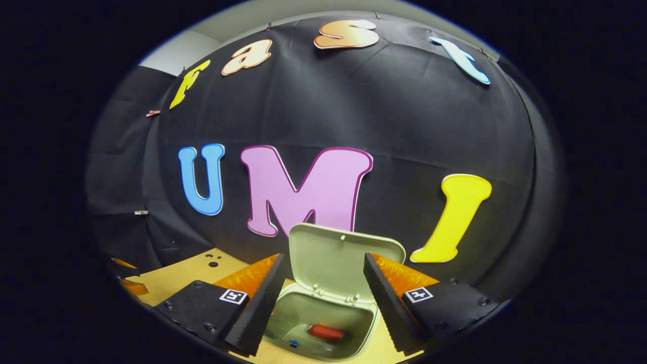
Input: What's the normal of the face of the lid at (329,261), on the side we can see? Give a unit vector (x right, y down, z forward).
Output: (-0.42, 0.16, -0.89)
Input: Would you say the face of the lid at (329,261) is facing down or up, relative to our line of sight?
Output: Down
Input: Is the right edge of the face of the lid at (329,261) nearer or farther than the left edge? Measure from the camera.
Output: Nearer
